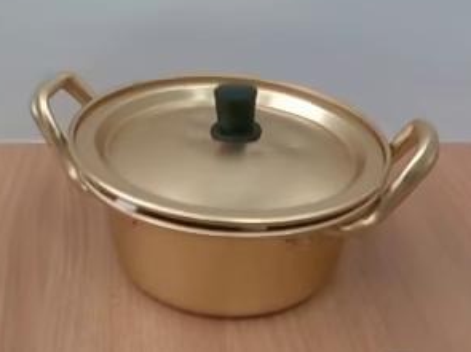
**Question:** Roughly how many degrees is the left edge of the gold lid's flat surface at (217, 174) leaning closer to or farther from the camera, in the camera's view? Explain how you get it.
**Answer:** Normal (right, down, forward): [0.05, -0.86, -0.51]
Result: Closer by 4 degrees.

